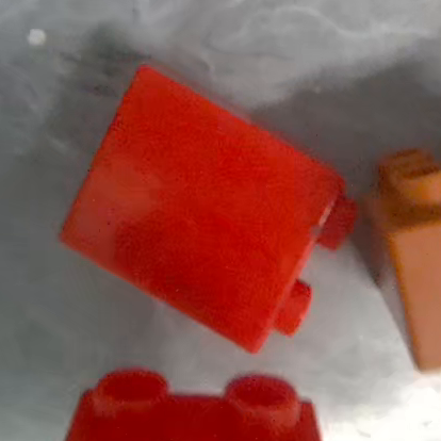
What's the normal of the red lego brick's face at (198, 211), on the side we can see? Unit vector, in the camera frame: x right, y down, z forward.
[-0.06, 0.17, -0.98]
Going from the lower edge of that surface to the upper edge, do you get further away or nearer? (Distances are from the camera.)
Nearer
